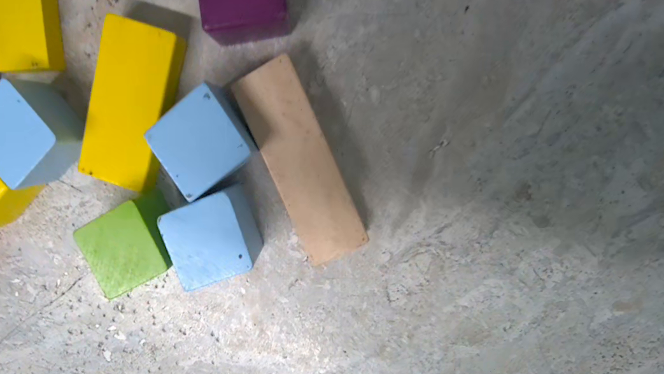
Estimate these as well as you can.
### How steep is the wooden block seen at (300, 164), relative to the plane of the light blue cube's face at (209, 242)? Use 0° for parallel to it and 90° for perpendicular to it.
0 degrees

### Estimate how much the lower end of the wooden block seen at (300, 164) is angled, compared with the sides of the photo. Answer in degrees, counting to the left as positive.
-25

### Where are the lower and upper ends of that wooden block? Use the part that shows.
(343, 255) and (257, 69)

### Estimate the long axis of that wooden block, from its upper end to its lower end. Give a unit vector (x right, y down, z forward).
x=0.44, y=0.89, z=0.14

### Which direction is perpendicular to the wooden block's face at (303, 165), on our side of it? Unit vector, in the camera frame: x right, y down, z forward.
x=0.02, y=0.14, z=-0.99

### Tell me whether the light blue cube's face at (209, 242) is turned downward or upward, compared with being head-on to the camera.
down

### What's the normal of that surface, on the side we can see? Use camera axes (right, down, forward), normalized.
x=0.06, y=0.13, z=-0.99

